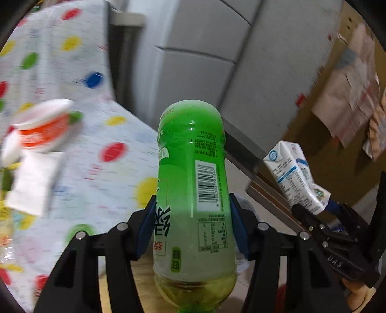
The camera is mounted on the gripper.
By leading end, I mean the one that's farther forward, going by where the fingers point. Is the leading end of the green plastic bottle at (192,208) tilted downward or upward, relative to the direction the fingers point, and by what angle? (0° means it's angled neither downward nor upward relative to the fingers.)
up by 47 degrees
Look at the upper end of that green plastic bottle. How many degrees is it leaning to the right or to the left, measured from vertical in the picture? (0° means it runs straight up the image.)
left by 2 degrees
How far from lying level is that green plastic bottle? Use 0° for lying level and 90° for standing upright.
14 degrees
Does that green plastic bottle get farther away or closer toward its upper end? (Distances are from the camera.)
farther away
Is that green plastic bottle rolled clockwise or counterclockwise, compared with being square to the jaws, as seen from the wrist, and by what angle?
CCW by 3 degrees
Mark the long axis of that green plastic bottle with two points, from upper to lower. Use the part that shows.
(188,100) and (196,312)
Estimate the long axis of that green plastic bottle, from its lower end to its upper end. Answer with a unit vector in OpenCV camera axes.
(-0.04, -0.86, 0.50)
